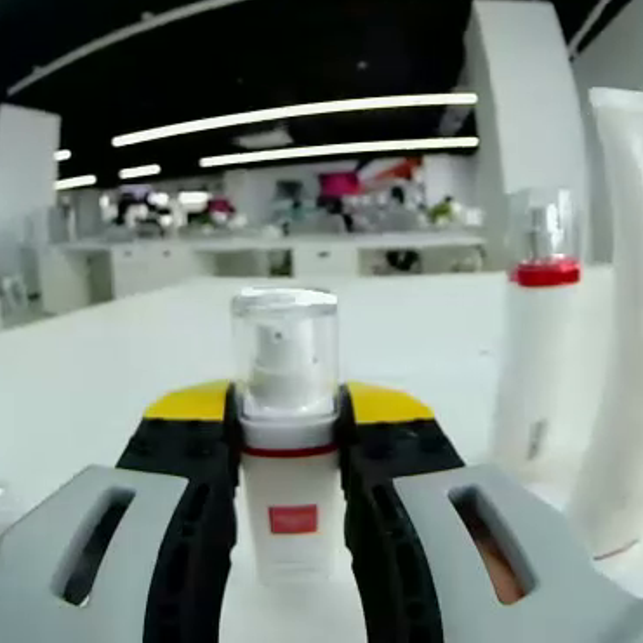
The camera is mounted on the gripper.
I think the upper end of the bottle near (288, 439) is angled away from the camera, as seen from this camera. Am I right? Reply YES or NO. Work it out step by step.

Ends: upper (282, 289); lower (295, 584)
Axis, lower to upper (right, down, forward): [-0.02, -0.97, -0.25]
Result: NO

